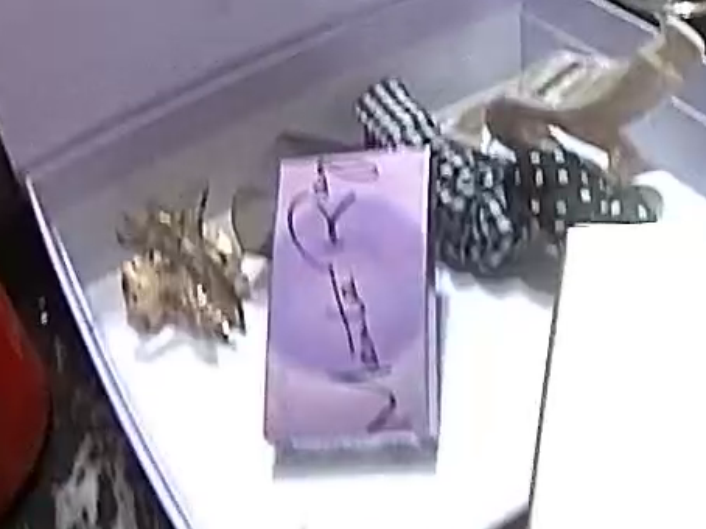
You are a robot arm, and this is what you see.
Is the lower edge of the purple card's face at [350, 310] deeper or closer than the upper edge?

closer

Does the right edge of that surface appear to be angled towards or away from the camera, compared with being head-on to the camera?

towards the camera

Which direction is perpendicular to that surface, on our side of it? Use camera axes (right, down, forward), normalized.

[-0.22, -0.35, -0.91]

